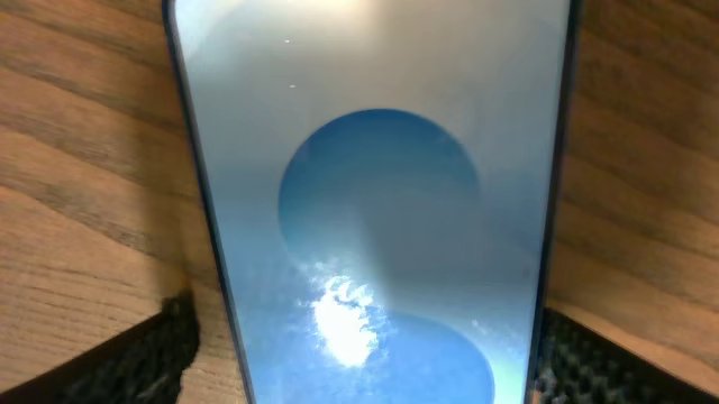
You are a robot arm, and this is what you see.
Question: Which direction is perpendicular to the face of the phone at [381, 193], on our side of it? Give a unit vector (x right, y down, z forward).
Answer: [0.05, 0.32, -0.95]

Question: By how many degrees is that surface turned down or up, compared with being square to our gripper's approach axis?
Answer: 8 degrees up

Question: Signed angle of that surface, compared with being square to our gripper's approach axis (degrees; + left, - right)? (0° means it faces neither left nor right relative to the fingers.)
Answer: -3

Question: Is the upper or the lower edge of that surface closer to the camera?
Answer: the upper edge

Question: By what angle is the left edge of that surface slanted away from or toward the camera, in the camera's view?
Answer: 6 degrees toward the camera

